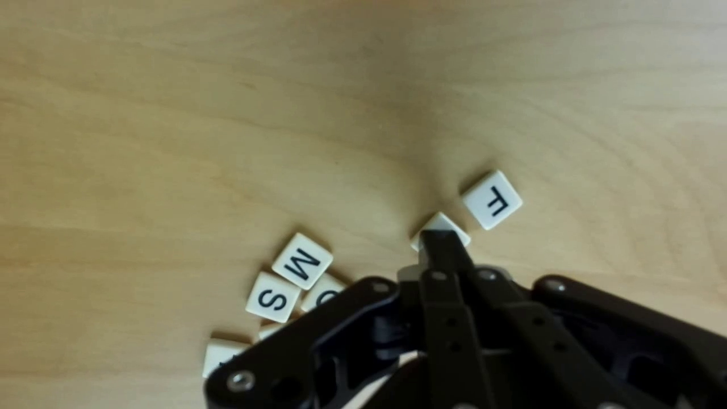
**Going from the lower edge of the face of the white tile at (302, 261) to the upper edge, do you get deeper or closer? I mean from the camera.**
Closer.

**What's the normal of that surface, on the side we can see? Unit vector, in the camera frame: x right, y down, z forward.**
[0.08, 0.30, -0.95]

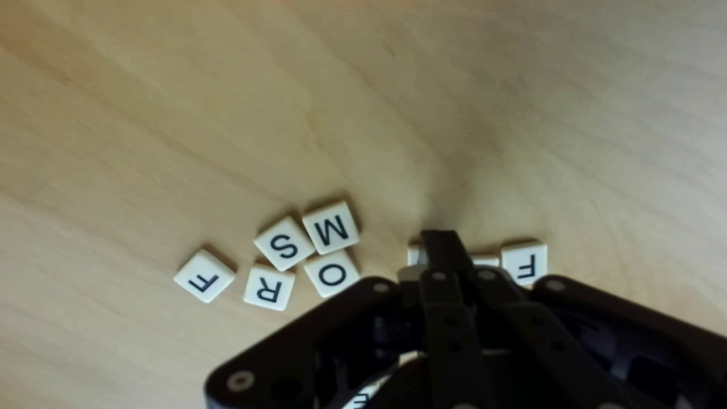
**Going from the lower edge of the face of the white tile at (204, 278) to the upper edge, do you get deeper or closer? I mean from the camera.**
Closer.

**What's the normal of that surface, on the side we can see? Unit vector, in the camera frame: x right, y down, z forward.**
[0.04, 0.39, -0.92]

